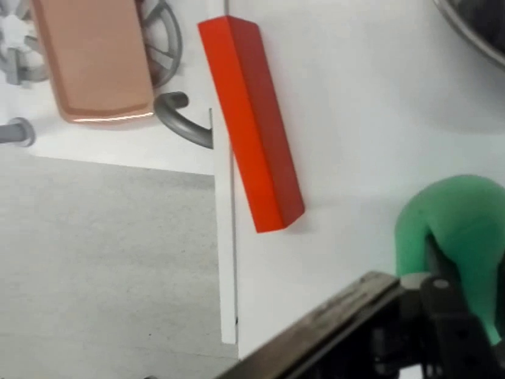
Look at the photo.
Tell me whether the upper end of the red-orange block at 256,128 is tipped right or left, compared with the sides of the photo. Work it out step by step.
Ends: upper 229,16; lower 280,229
Result: left

